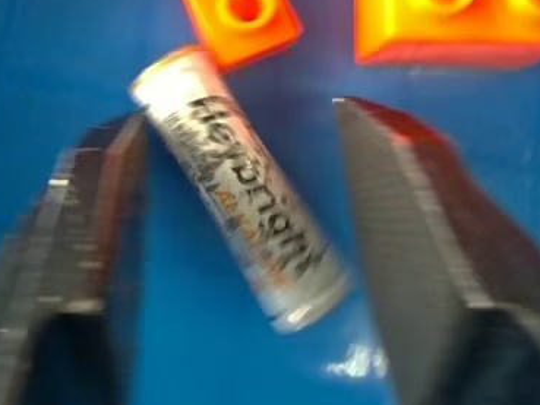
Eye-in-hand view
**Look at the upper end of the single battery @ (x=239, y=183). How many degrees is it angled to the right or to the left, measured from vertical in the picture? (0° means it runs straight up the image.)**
32 degrees left.

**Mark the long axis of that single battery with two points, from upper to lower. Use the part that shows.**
(x=161, y=59) and (x=324, y=317)

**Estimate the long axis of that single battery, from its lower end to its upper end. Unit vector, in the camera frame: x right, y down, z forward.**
(-0.53, -0.84, -0.04)

